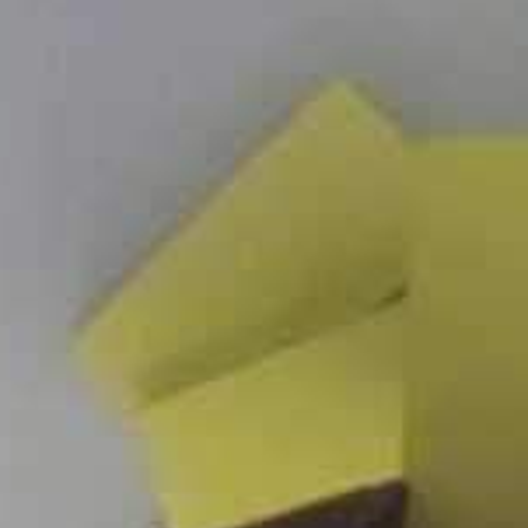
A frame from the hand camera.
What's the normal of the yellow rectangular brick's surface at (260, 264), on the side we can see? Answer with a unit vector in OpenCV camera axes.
(-0.24, -0.16, -0.96)
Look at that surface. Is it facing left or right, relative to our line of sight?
Left
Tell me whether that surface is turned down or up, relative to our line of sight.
Up
